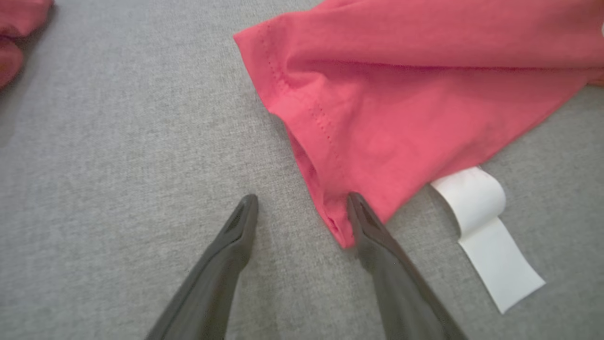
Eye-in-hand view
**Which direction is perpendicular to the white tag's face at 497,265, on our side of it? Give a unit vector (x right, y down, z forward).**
[0.07, -0.34, -0.94]

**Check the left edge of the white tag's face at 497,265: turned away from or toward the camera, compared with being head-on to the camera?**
Toward.

